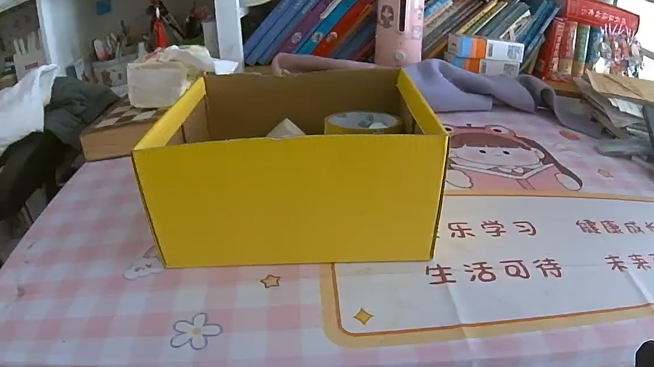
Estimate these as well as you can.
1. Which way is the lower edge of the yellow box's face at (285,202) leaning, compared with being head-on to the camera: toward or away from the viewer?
Away from the viewer
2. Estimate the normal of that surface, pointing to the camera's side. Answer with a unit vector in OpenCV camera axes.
(0.01, 0.50, -0.87)
